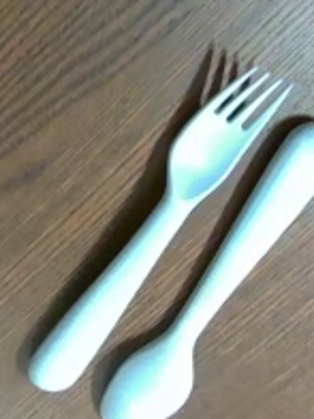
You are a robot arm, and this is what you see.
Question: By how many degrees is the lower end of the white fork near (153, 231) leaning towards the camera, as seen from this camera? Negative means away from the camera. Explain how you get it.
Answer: Ends: lower (42, 390); upper (264, 71)
Axis, upper to lower (right, down, forward): (-0.54, 0.79, 0.28)
Result: -19

